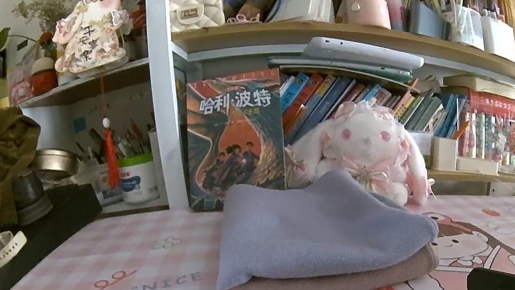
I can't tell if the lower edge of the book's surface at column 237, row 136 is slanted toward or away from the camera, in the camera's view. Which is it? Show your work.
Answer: Normal (right, down, forward): (-0.24, -0.14, -0.96)
Result: toward
